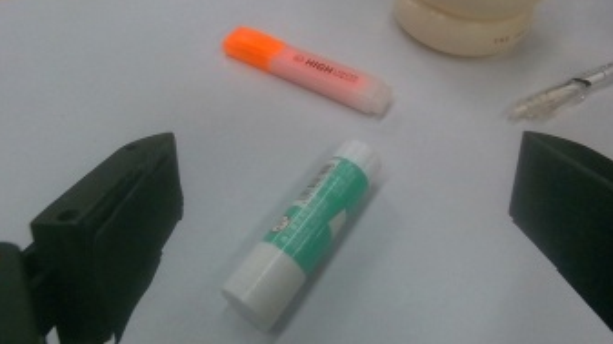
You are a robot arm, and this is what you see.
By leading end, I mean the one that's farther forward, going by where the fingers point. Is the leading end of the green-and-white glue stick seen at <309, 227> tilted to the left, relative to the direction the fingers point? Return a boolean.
false

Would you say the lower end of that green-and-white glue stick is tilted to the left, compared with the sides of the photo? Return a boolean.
true

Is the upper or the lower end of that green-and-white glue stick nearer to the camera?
the lower end

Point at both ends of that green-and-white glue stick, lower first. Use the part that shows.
<244, 316> and <369, 146>

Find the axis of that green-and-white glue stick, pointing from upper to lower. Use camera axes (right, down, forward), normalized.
x=-0.57, y=0.69, z=-0.45

